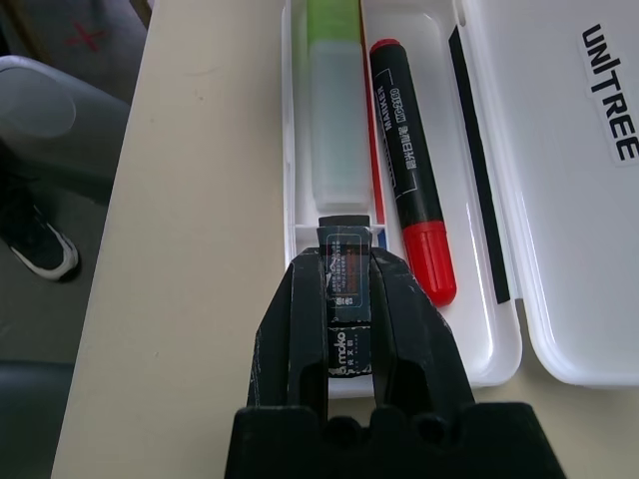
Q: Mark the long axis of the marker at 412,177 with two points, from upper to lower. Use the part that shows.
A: 382,40 and 439,306
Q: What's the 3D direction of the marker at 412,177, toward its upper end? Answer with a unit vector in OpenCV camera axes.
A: x=-0.13, y=-0.96, z=0.26
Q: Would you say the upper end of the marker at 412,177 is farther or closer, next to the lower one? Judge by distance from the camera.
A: Farther.
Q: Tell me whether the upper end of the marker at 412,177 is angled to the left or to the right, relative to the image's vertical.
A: To the left.
